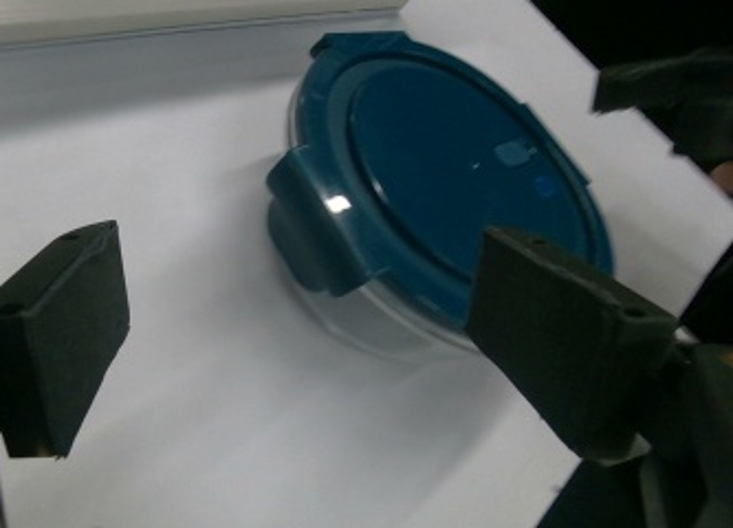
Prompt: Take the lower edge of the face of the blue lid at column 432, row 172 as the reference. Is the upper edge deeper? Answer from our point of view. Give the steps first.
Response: Normal (right, down, forward): (0.52, -0.46, -0.72)
Result: yep

